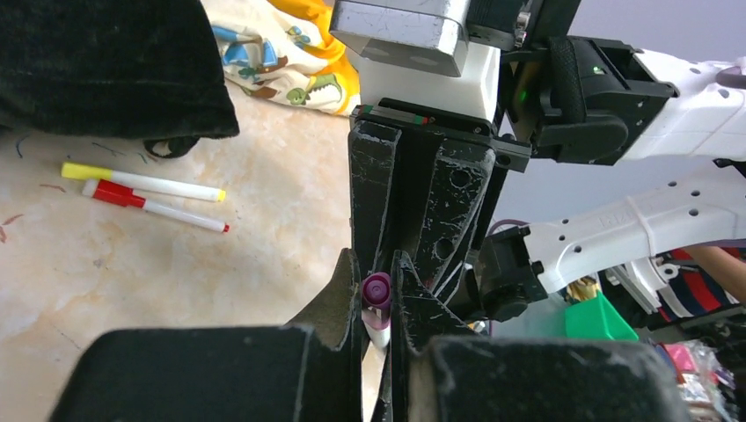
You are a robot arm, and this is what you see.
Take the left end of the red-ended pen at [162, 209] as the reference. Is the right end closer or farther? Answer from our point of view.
Farther.

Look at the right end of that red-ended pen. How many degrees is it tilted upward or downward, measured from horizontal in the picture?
17 deg down.

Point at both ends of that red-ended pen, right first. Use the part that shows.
[228, 229] and [84, 185]

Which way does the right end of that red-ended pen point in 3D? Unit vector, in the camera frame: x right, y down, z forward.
(0.72, 0.32, 0.62)

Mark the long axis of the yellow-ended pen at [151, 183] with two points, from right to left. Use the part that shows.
[225, 197] and [62, 167]

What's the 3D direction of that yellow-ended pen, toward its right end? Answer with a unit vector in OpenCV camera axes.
(0.70, 0.16, 0.69)

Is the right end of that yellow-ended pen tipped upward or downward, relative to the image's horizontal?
Down.

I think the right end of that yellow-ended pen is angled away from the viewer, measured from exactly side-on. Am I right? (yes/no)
Yes.

